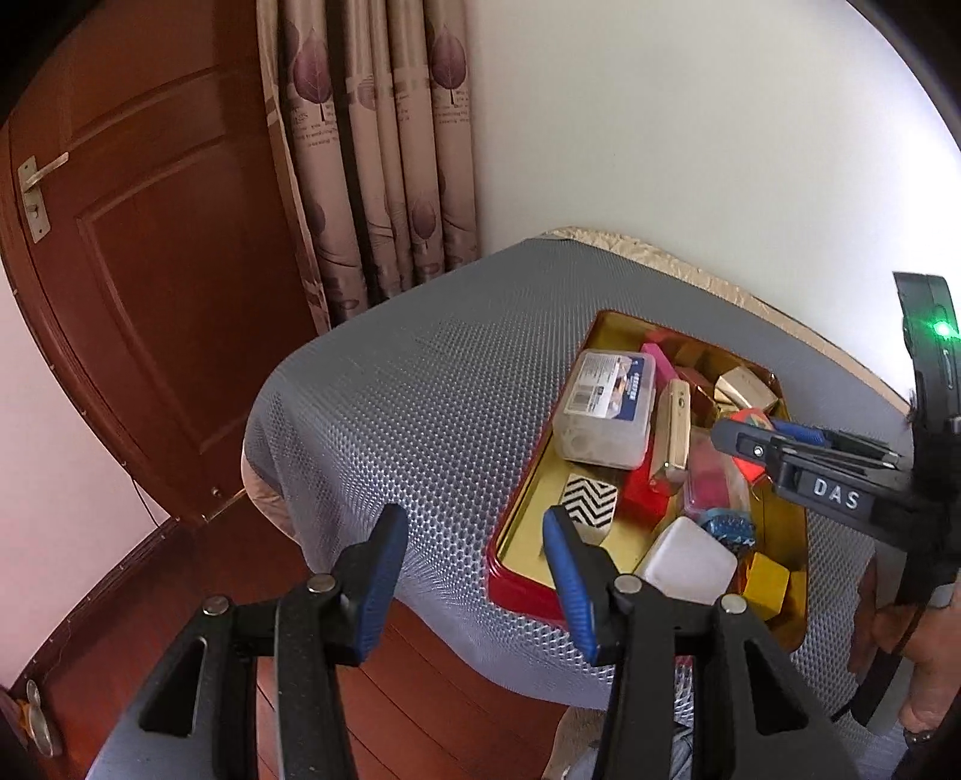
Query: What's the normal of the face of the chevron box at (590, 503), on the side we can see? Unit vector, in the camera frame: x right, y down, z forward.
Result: [-0.06, -0.75, -0.65]
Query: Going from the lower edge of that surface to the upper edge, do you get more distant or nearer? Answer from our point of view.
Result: more distant
